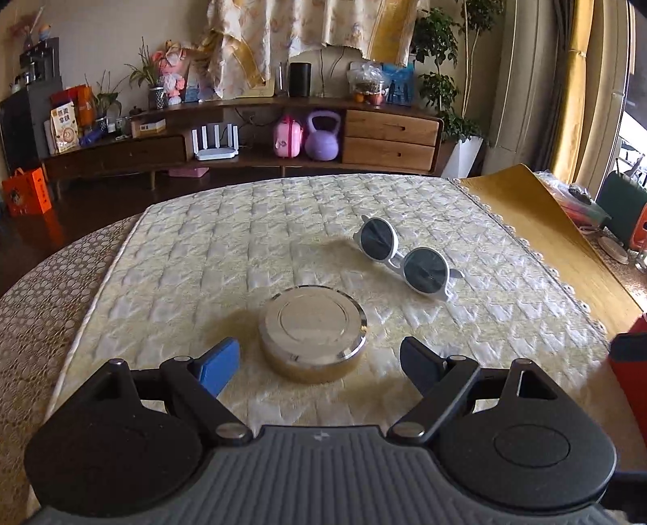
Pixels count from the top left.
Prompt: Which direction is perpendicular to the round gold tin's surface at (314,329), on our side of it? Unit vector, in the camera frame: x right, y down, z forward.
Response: (0.05, -0.78, -0.62)

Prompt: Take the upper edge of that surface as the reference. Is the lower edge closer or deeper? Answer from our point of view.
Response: Closer.

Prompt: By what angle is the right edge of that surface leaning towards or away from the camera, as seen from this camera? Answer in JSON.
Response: {"direction": "away", "degrees": 2}

